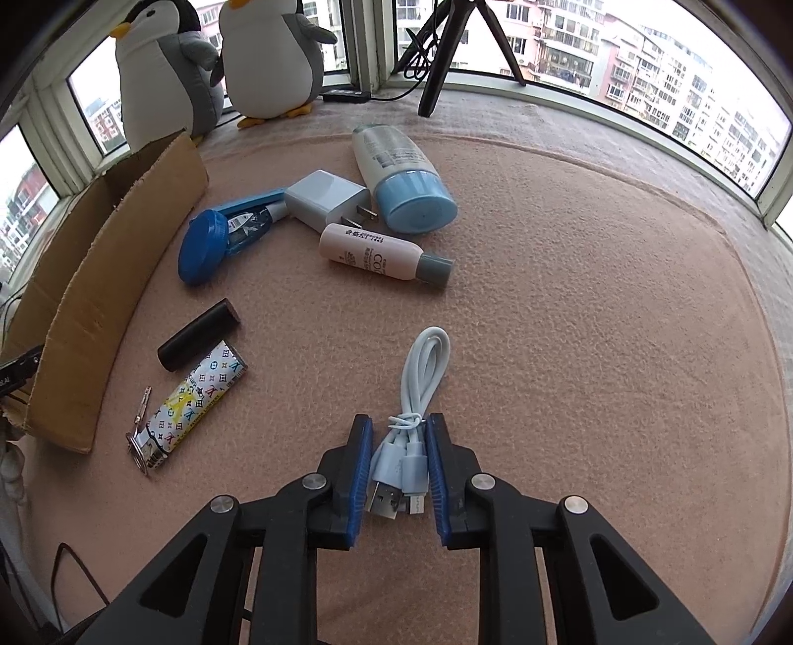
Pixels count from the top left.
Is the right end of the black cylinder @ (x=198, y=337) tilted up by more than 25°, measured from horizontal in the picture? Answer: Yes.
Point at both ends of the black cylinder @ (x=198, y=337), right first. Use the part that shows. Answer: (x=236, y=311) and (x=161, y=365)
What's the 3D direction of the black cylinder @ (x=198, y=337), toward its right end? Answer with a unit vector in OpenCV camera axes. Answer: (0.82, -0.51, 0.28)
